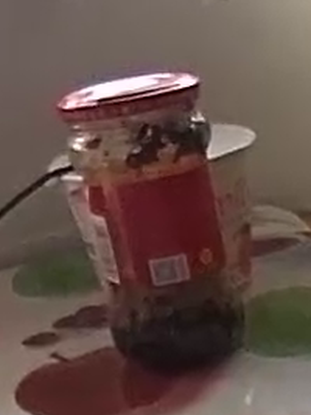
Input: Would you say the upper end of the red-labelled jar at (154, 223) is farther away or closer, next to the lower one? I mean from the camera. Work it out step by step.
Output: Ends: upper (111, 79); lower (195, 368)
Axis, lower to upper (right, down, forward): [-0.25, -0.93, -0.25]
Result: Closer
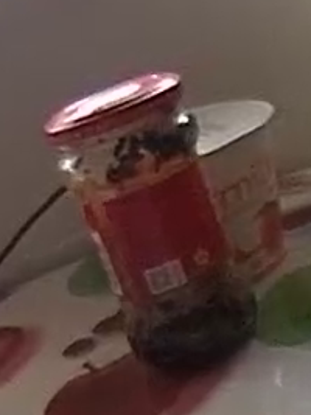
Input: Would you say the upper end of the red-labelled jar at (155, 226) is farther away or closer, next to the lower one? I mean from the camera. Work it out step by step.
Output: Ends: upper (103, 88); lower (209, 364)
Axis, lower to upper (right, down, forward): [-0.36, -0.90, -0.26]
Result: Closer
